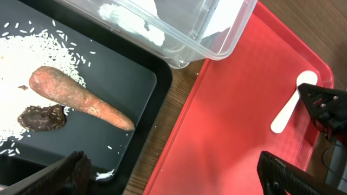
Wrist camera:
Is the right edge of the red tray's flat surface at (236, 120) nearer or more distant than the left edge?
More distant.

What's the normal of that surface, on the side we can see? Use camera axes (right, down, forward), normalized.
[0.34, 0.02, -0.94]

